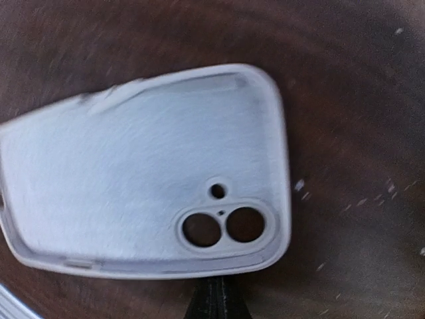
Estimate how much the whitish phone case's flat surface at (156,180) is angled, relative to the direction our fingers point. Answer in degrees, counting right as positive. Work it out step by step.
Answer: Normal (right, down, forward): [-0.04, 0.15, -0.99]
Fingers: [0.02, -0.41, 0.91]
Result: -1
